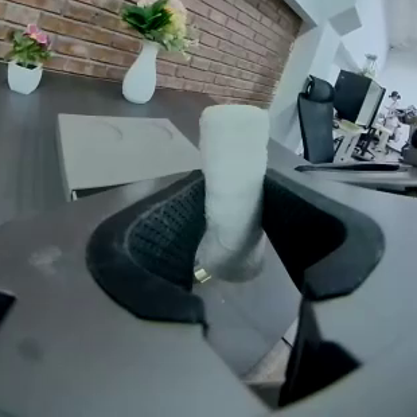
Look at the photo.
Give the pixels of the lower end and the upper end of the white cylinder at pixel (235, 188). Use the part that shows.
(234, 280) and (235, 105)

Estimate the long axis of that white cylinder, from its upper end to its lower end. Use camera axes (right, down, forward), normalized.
x=0.02, y=0.87, z=0.49

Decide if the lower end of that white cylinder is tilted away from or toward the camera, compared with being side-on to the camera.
away

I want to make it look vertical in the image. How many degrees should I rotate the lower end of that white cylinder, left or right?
0 deg

